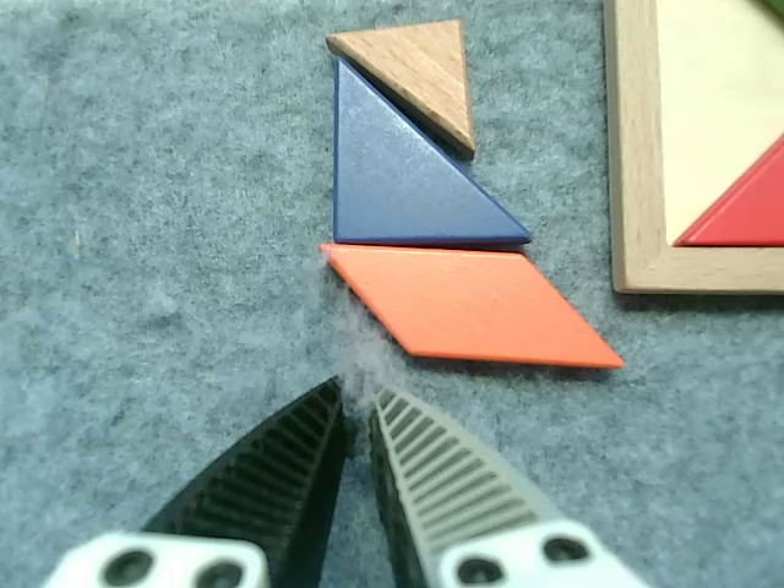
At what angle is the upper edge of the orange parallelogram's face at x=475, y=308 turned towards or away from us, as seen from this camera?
Away from us by 6°.
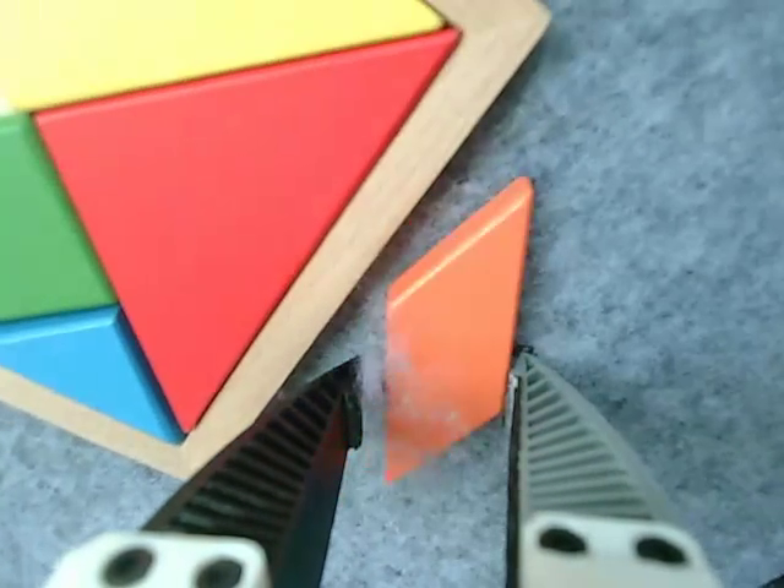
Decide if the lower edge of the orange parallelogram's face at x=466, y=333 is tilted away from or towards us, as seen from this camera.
Away from us.
